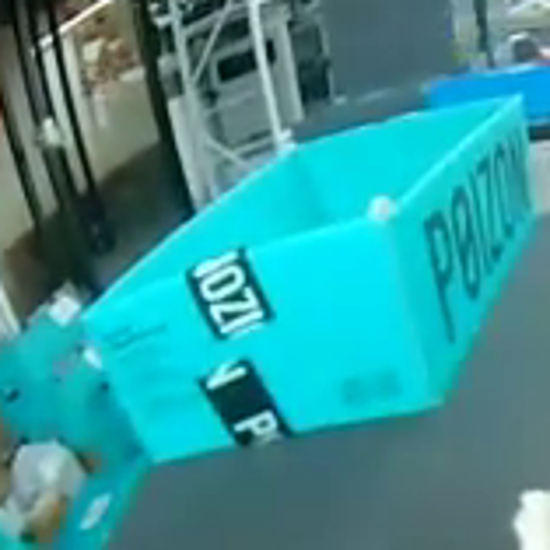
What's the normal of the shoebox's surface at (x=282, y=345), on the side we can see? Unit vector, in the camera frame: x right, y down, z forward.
x=-0.37, y=0.42, z=-0.83
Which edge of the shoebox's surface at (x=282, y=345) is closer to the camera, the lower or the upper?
upper
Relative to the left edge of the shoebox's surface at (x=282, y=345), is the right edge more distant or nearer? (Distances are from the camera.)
nearer
